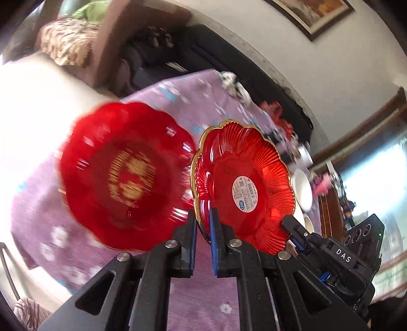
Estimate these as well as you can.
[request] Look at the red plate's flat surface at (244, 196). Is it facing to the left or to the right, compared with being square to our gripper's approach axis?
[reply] Right.
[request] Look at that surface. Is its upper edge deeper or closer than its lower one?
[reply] Deeper.
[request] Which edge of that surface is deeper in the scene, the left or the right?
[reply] Right.
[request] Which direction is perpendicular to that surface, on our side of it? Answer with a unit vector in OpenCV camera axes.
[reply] (0.51, -0.30, -0.80)
